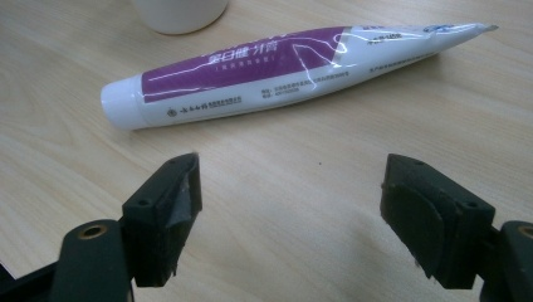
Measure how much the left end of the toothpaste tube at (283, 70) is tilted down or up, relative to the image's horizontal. down by 12 degrees
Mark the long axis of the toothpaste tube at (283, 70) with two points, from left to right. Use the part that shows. (104, 108) and (495, 25)
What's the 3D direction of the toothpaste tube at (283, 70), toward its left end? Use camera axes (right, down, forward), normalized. x=-0.98, y=0.20, z=0.05
